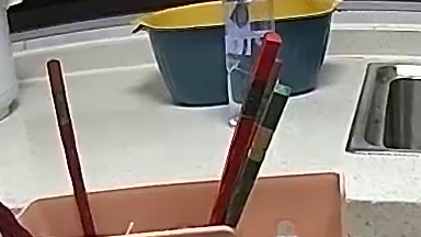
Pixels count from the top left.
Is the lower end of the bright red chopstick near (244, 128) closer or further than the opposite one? further
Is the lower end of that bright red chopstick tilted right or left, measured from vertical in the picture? left
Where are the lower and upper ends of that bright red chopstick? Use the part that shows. (213, 225) and (278, 32)
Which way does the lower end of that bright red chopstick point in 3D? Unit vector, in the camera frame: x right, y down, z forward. (-0.25, 0.88, 0.40)
